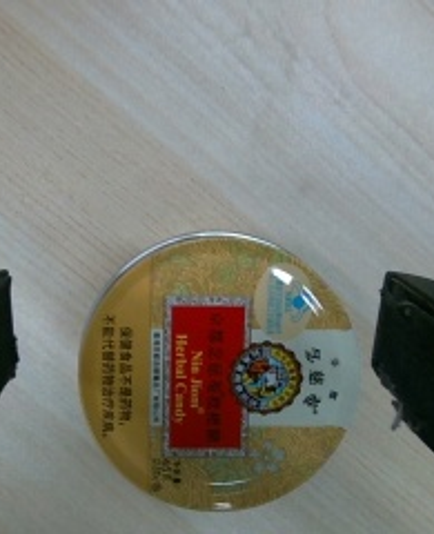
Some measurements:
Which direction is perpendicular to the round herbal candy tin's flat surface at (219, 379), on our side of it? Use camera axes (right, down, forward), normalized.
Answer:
[0.16, 0.08, -0.98]
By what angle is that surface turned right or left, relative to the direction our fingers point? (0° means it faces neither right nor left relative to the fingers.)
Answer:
1 degree right
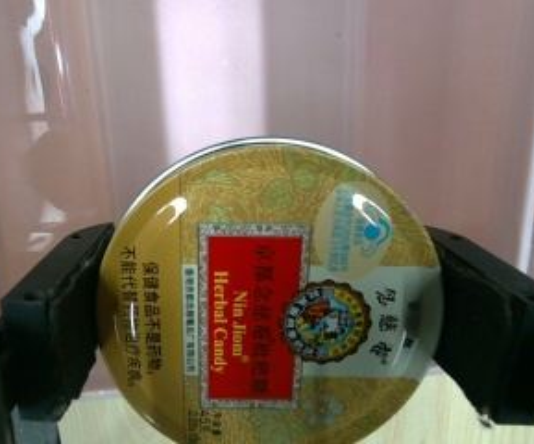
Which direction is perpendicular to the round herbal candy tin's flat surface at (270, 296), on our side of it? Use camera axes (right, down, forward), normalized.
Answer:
[0.11, 0.19, -0.98]
